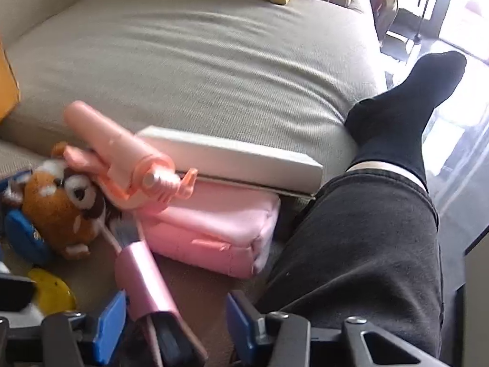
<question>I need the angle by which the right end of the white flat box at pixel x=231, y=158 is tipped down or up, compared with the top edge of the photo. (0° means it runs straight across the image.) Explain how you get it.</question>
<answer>Ends: right x=324, y=182; left x=136, y=138
Result: 13 deg down.</answer>
